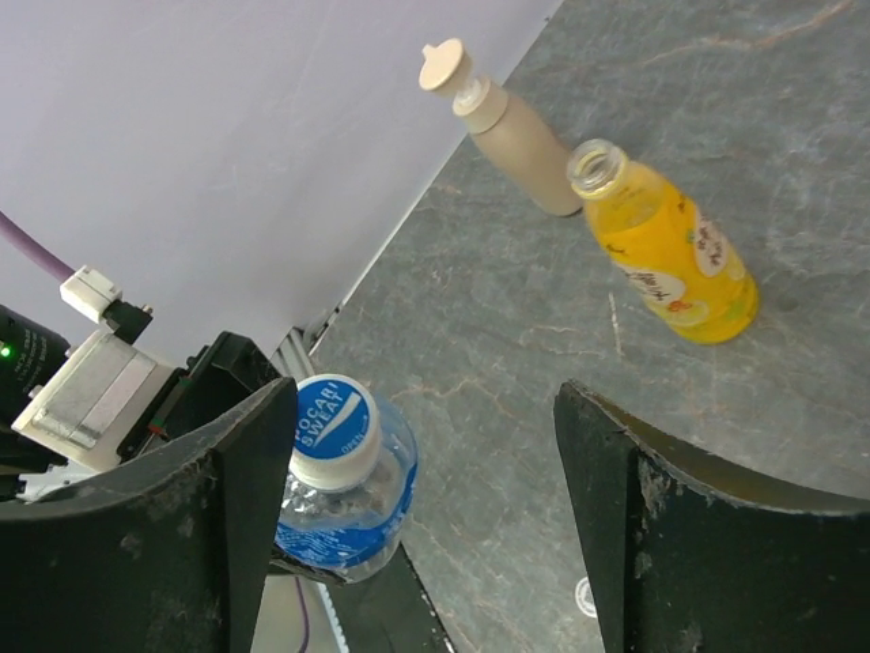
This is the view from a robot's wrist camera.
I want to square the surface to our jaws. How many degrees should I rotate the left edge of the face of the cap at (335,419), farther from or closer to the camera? Turn it farther from the camera by 5 degrees
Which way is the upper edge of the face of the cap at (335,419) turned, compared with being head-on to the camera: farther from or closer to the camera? Farther from the camera
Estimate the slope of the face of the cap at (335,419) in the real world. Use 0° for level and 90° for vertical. 46 degrees
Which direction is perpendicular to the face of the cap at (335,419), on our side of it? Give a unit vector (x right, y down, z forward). x=0.09, y=-0.46, z=-0.89
